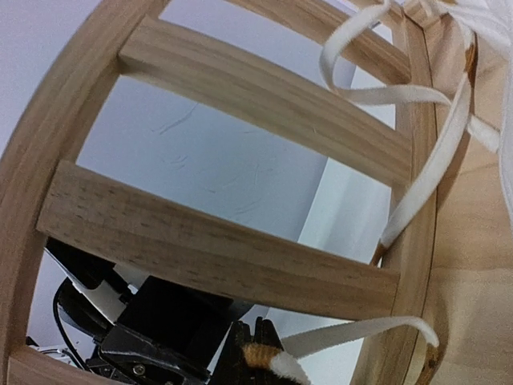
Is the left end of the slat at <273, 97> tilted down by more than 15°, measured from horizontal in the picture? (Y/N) N
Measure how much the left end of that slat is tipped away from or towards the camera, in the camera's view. Towards by 14°.
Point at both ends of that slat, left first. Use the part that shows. <124, 41> and <412, 173>
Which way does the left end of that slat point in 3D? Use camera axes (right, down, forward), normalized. [-0.90, -0.34, -0.25]
